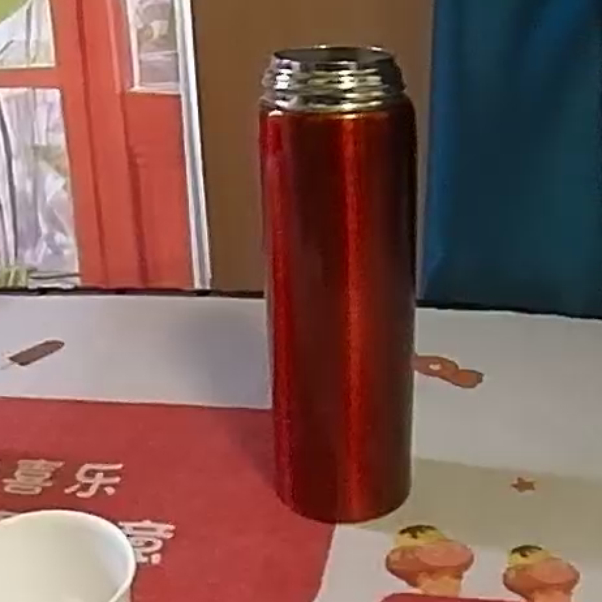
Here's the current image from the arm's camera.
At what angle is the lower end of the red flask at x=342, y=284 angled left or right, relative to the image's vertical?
0 deg
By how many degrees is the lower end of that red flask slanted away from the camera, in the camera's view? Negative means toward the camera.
22
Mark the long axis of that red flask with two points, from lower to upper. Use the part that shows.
x=340, y=525 and x=339, y=46
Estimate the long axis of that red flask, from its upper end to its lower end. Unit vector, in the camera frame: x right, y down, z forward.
[0.02, 0.93, 0.37]
